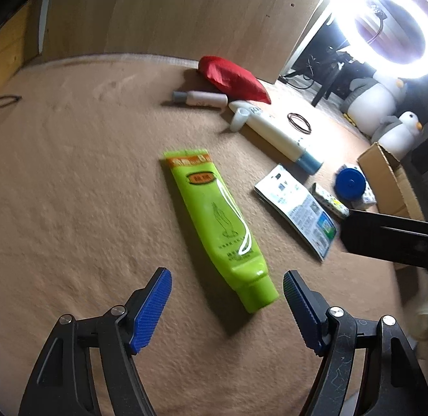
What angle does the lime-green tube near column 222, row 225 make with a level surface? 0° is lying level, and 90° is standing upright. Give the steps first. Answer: Ends: upper column 181, row 143; lower column 263, row 307
Axis, lower to upper (right, down, forward): x=-0.41, y=-0.82, z=0.39
Up: x=0.30, y=-0.45, z=-0.84
Result: 4 degrees
